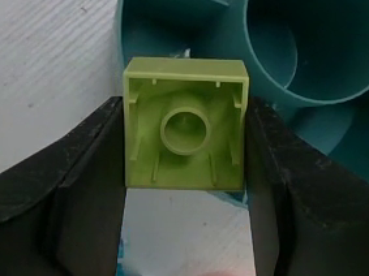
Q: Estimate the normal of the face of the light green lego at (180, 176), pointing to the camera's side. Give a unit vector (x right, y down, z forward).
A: (-0.04, 0.13, -0.99)
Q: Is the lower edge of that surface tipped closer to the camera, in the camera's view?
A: No
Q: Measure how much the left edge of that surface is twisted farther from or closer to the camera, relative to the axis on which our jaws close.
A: 0 degrees
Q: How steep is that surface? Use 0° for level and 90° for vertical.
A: 14 degrees
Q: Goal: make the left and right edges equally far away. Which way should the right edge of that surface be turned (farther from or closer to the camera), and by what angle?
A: Turn it farther from the camera by 3 degrees
